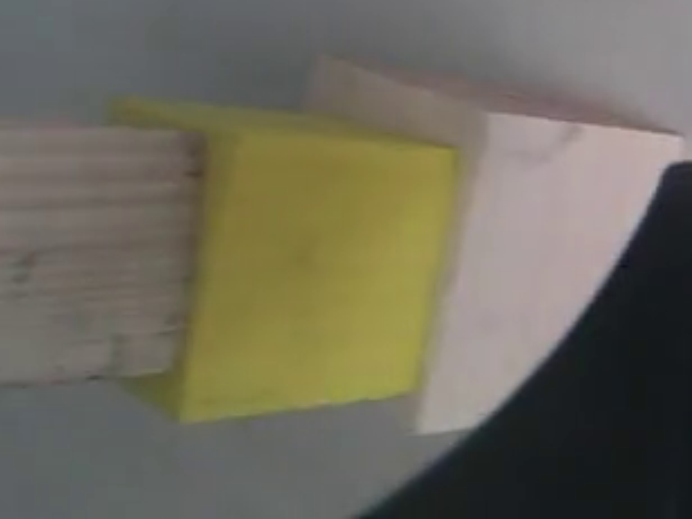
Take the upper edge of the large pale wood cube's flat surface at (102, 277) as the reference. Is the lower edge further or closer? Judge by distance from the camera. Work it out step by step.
Normal (right, down, forward): x=0.55, y=0.26, z=-0.79
Result: further
